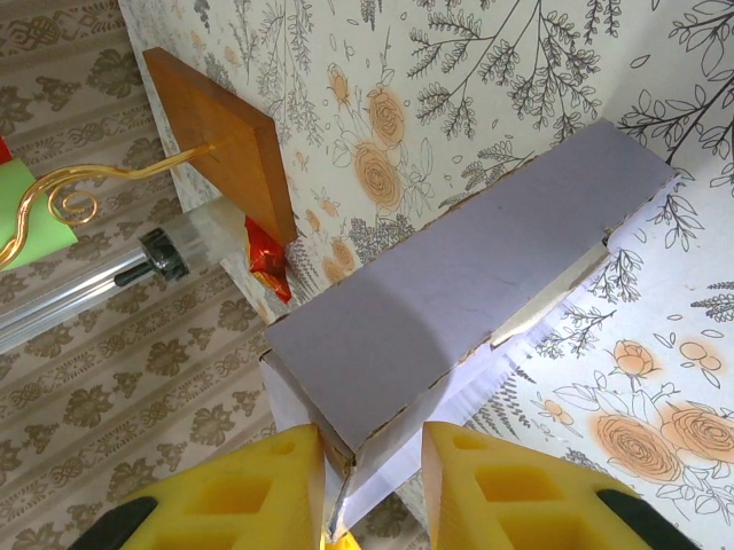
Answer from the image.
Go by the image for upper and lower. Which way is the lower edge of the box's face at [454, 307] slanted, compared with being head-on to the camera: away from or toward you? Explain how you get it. Normal (right, down, forward): (0.09, -0.54, -0.84)
Result: toward
